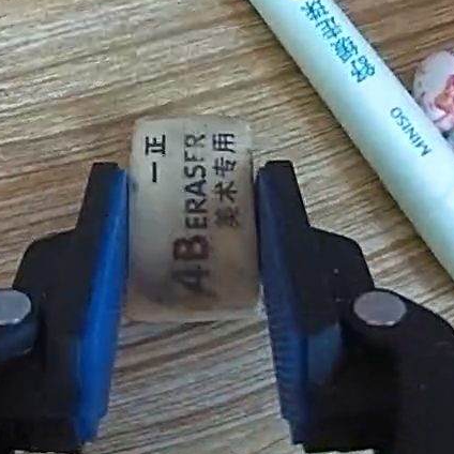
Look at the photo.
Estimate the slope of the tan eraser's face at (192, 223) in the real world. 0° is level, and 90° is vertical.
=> 6°
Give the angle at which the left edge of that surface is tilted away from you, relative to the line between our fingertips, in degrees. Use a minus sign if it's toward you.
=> 1
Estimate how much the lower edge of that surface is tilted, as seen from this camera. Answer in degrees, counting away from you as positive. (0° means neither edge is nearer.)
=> -12
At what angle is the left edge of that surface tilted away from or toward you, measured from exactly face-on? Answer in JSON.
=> {"direction": "none", "degrees": 0}
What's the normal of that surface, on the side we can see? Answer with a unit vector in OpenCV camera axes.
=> (0.04, -0.21, -0.98)
